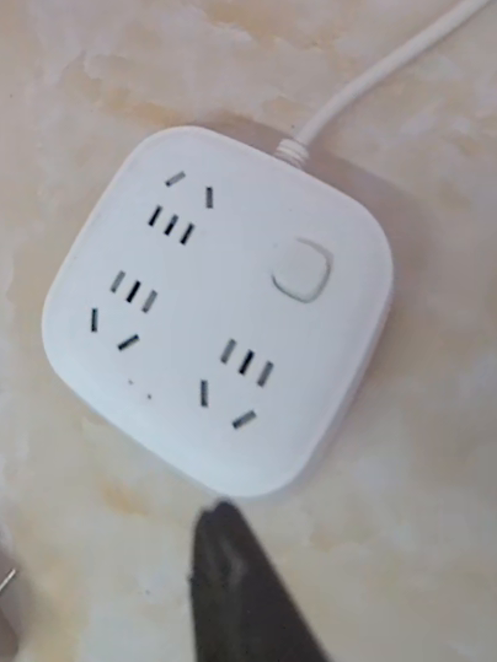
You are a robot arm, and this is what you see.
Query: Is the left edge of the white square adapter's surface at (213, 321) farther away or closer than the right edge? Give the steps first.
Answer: Normal (right, down, forward): x=-0.10, y=-0.24, z=-0.97
Result: farther away
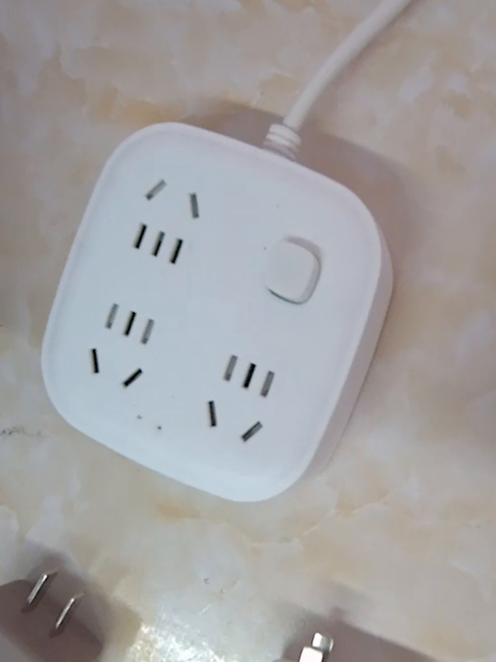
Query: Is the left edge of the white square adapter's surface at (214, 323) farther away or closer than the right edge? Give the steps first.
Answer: Normal (right, down, forward): x=-0.35, y=-0.14, z=-0.93
Result: farther away
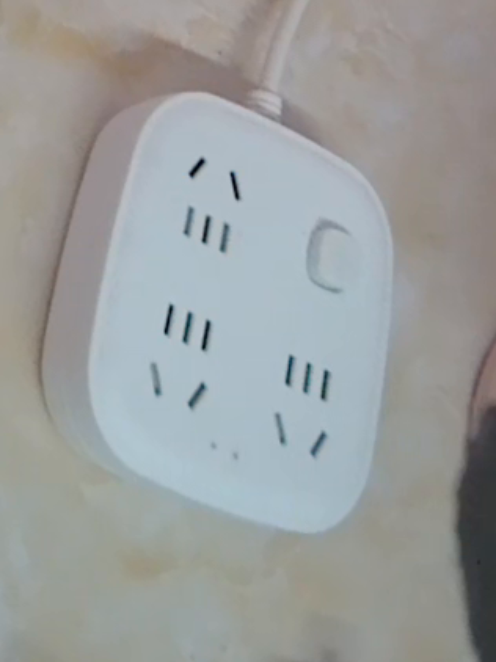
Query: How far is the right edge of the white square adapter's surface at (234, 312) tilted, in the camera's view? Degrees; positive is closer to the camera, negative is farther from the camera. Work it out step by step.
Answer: Normal (right, down, forward): x=0.60, y=0.01, z=-0.80
Result: -36
